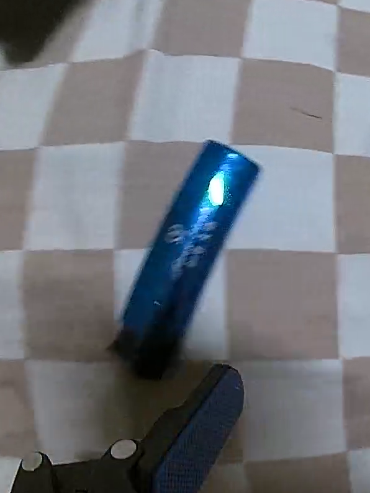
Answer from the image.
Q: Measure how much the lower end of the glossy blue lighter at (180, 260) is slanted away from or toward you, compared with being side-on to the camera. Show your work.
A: Ends: lower (136, 374); upper (238, 152)
Axis, upper to lower (right, down, forward): x=-0.45, y=0.89, z=-0.04
Result: 0°
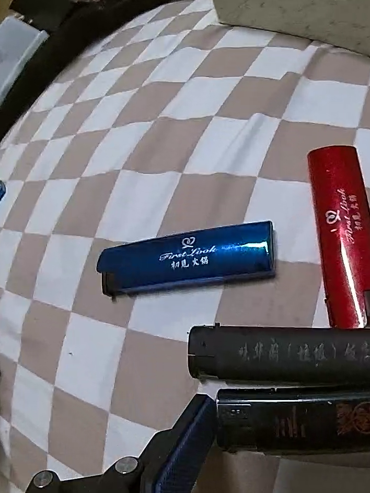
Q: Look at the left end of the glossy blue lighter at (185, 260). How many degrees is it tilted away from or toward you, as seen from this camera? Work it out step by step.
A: Ends: left (97, 276); right (274, 248)
Axis, right to left (right, down, forward): x=-0.91, y=0.13, z=0.40
Result: 26° away
